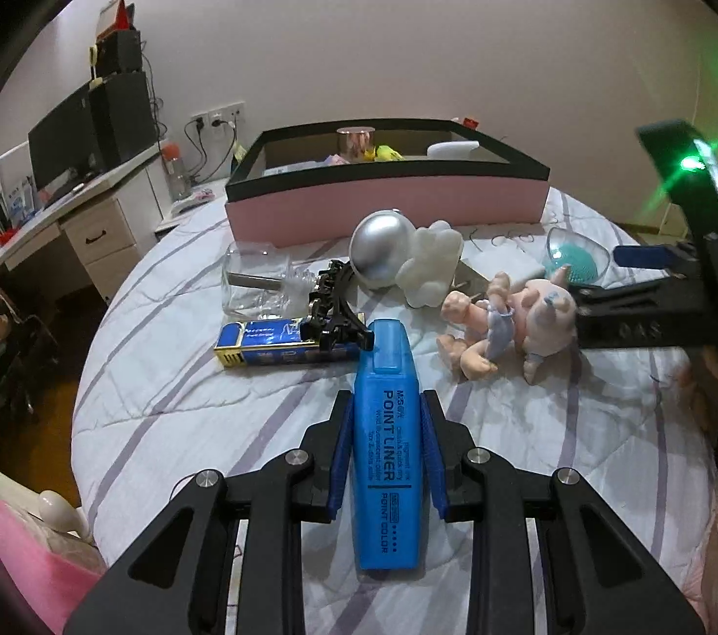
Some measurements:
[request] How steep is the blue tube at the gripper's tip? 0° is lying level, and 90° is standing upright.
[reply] 6°
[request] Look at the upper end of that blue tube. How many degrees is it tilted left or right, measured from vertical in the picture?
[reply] Right by 1°
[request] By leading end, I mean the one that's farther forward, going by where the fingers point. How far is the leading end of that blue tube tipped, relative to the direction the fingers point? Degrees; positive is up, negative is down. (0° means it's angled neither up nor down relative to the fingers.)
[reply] 37
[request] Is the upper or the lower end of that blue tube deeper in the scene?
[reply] Upper
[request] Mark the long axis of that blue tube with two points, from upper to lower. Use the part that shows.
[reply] (390,319) and (386,569)
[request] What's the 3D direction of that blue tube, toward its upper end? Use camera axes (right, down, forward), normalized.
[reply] x=0.07, y=-0.78, z=0.62
